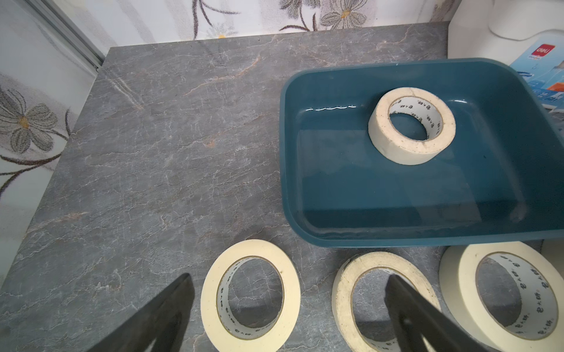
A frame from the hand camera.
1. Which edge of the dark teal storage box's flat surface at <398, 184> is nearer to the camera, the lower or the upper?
Lower.
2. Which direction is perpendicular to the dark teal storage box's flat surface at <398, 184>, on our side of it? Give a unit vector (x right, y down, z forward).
(-0.08, -0.37, -0.92)
